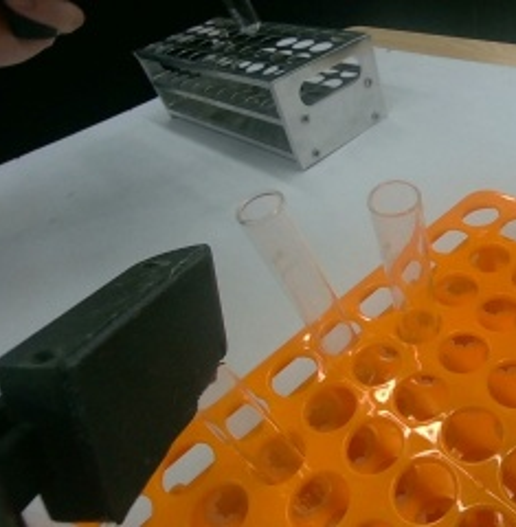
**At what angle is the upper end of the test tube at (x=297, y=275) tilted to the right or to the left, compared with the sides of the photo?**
left by 30 degrees

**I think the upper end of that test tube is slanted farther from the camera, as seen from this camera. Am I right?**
no

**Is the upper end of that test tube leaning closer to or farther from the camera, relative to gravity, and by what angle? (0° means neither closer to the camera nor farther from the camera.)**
closer by 4 degrees

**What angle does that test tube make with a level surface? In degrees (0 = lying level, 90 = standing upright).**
84 degrees

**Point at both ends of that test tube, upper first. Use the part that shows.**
(x=252, y=197) and (x=342, y=351)

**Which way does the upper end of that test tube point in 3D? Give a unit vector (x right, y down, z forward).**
(-0.41, -0.66, -0.64)

